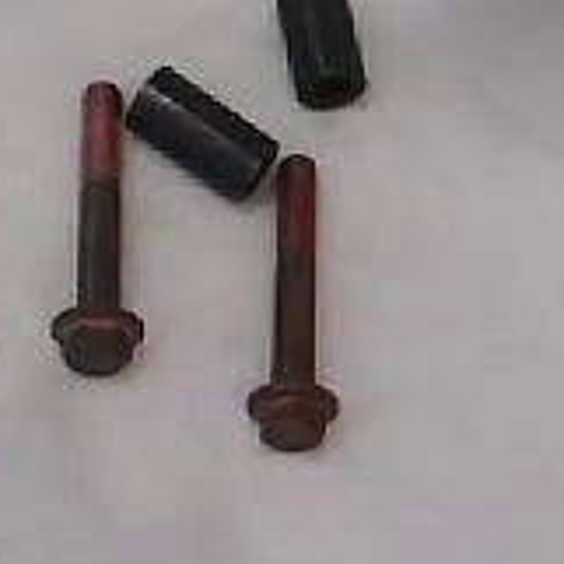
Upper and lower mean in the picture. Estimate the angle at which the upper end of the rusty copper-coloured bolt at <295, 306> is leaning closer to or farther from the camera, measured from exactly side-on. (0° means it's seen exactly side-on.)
Farther by 30°
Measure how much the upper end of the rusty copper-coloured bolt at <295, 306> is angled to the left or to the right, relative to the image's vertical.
Right by 1°
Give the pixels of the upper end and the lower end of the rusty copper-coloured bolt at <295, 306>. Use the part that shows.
<299, 159> and <292, 453>
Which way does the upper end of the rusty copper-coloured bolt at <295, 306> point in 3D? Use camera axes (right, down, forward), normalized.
[0.03, -0.86, 0.51]
